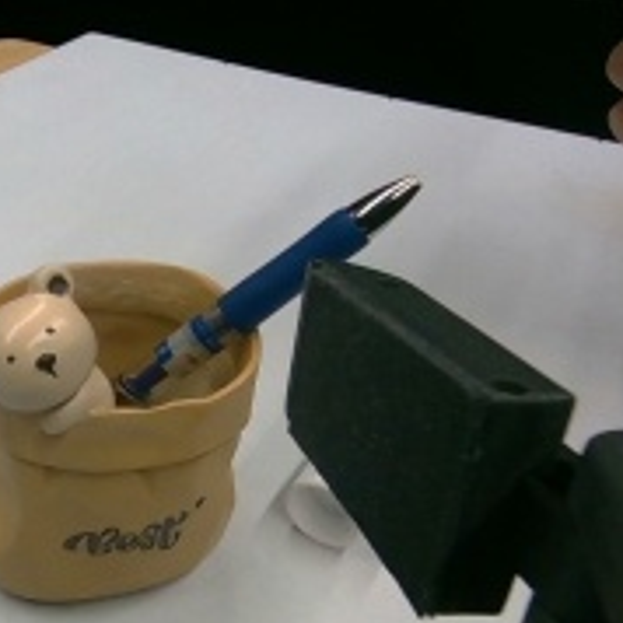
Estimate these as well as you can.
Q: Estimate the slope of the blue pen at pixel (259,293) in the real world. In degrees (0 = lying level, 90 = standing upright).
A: 46 deg
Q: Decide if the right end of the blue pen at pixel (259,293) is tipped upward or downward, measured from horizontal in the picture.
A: up
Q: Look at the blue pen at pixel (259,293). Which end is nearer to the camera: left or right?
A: right
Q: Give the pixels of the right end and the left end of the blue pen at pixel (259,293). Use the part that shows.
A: (414,178) and (122,395)
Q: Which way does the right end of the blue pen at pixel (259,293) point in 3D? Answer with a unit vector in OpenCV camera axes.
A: (0.79, -0.59, -0.17)
